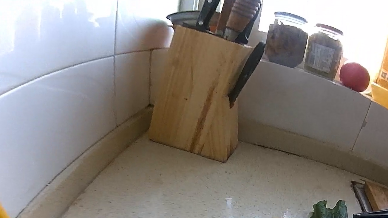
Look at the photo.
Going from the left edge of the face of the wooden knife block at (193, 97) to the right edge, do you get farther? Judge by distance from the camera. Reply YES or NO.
NO
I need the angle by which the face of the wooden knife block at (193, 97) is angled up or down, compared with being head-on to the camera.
Down by 14 degrees
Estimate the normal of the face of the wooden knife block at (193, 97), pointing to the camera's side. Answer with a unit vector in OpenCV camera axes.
(-0.44, 0.26, -0.86)
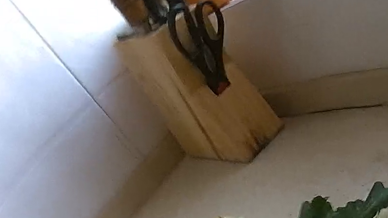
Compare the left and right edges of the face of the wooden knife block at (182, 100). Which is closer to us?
The right edge
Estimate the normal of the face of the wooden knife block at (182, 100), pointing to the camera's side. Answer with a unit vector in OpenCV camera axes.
(-0.66, 0.62, -0.42)
